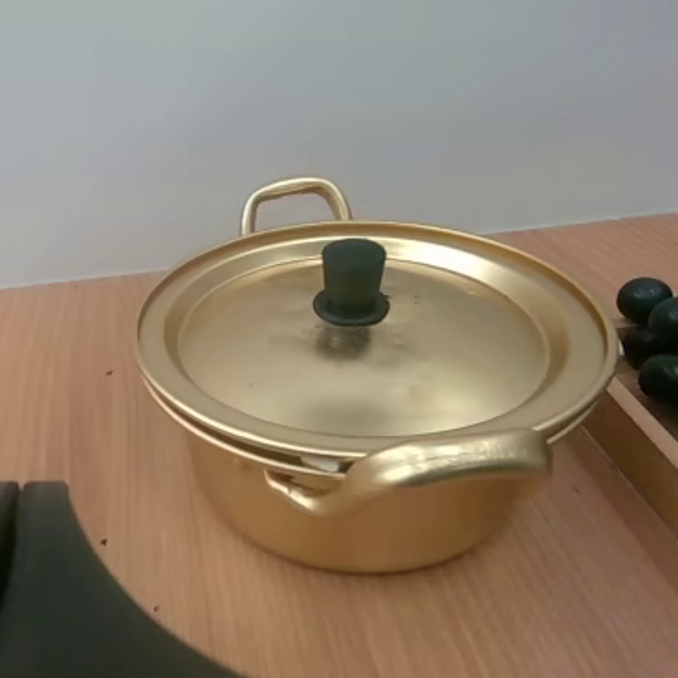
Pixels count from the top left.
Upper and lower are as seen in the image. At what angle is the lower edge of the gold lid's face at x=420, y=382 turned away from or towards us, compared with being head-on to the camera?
54° towards
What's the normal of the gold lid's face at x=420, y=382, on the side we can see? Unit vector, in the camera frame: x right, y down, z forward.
(0.03, -0.84, -0.55)
